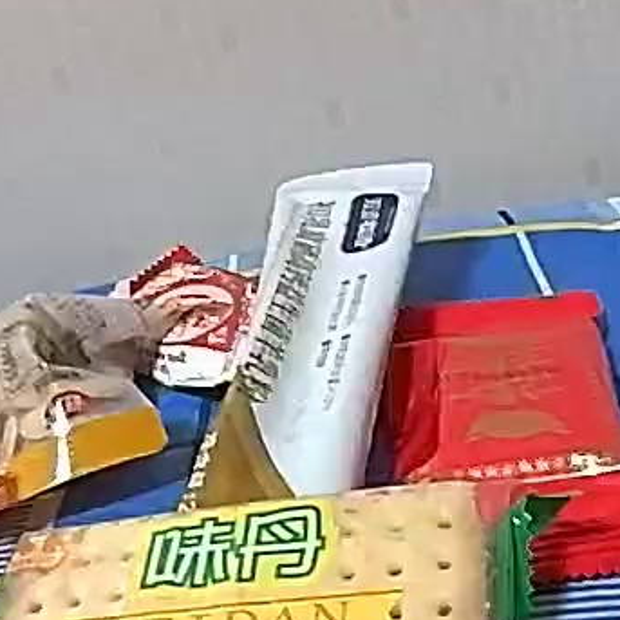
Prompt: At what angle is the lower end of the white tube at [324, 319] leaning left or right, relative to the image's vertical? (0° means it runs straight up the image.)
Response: left by 13 degrees

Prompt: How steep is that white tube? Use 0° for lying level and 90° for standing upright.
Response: 9 degrees

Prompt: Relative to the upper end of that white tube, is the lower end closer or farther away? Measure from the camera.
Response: closer

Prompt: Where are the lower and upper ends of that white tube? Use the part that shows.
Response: [285, 492] and [364, 148]

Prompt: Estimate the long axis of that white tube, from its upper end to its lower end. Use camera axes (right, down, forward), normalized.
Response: (-0.13, 0.54, -0.83)

